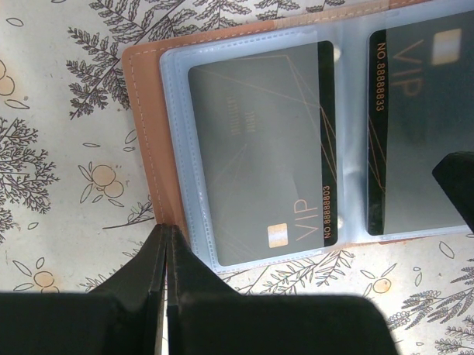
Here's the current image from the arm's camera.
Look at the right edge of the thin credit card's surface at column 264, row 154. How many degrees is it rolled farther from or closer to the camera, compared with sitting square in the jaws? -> 2 deg farther
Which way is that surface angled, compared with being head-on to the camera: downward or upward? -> down
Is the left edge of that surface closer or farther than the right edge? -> closer
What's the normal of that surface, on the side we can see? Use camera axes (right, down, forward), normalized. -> (0.21, 0.30, -0.93)
